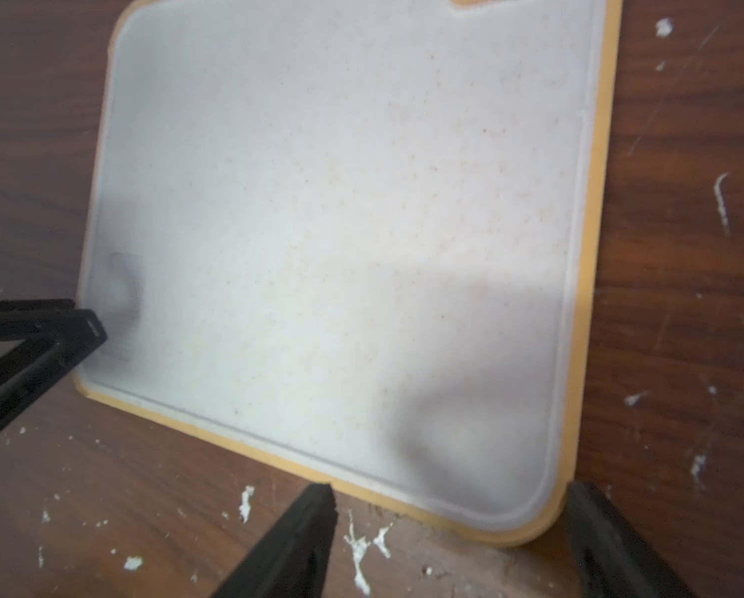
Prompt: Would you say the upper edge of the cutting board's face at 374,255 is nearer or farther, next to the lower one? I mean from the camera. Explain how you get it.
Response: Normal (right, down, forward): (-0.52, -0.09, -0.85)
Result: farther

